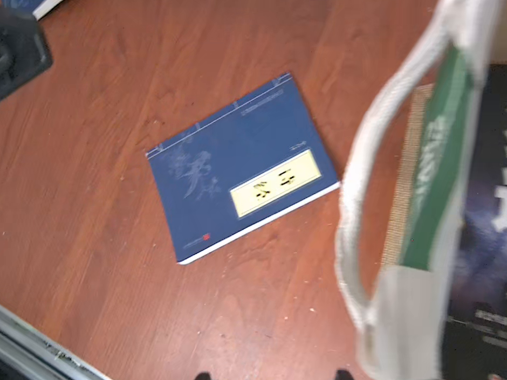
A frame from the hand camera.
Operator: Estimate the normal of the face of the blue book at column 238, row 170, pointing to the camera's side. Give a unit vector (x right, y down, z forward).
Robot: [-0.29, -0.17, -0.94]
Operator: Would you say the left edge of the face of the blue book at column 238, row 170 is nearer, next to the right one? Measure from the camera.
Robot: no
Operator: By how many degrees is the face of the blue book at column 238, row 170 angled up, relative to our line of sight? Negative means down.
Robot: 13
